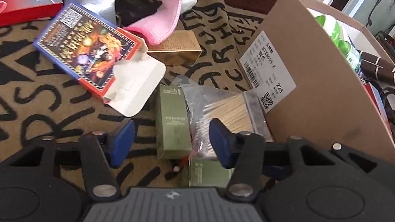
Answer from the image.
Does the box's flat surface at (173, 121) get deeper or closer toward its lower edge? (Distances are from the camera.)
Closer

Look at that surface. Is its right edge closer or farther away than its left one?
Farther away

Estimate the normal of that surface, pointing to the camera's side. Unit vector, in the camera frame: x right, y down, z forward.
(0.38, -0.47, -0.80)

